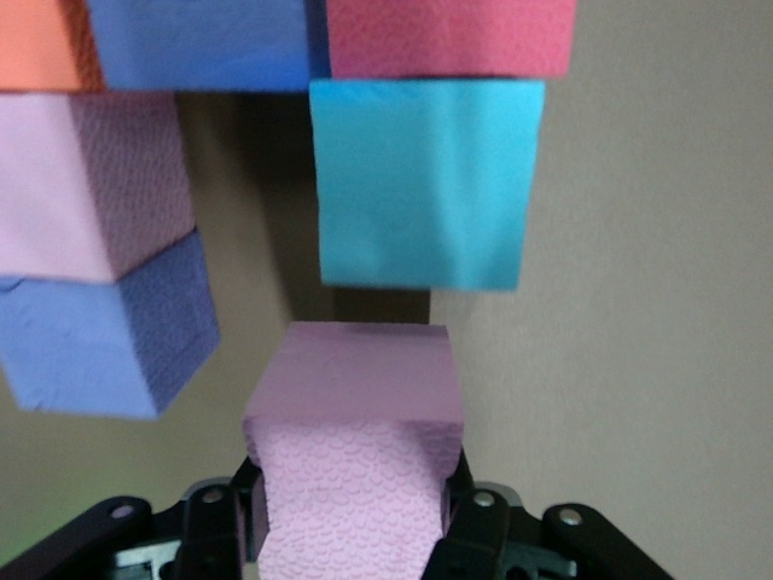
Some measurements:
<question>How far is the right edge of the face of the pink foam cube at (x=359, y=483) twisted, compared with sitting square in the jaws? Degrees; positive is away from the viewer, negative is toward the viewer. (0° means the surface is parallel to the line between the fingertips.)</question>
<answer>-1</answer>
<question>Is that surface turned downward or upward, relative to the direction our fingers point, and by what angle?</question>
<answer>Downward by 15 deg.</answer>
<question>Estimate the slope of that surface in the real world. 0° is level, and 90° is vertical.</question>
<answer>8 deg.</answer>
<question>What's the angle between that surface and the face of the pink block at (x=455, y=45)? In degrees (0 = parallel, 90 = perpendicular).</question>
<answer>9 deg.</answer>
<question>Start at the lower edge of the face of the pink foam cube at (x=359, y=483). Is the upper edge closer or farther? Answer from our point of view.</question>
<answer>Closer.</answer>
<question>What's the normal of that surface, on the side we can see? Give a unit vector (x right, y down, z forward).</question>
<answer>(-0.03, 0.33, -0.94)</answer>
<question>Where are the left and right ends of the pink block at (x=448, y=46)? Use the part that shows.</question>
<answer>(x=329, y=45) and (x=571, y=47)</answer>
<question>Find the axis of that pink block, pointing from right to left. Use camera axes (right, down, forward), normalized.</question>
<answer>(-0.99, -0.07, 0.12)</answer>
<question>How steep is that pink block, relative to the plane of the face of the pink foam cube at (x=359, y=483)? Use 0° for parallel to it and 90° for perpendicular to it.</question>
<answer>6 deg.</answer>
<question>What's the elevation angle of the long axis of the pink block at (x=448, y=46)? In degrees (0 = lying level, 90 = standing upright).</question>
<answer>1 deg.</answer>
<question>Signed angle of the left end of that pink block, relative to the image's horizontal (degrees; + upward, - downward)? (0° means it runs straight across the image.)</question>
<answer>1</answer>
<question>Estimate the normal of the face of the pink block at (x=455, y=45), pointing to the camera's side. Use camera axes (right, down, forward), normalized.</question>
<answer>(-0.14, 0.43, -0.89)</answer>
